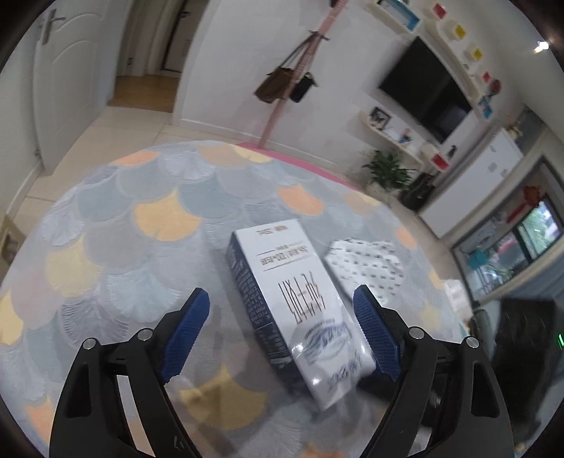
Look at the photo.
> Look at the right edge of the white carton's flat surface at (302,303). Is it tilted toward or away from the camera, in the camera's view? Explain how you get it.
Normal (right, down, forward): (0.37, -0.54, -0.76)
Result: Away.
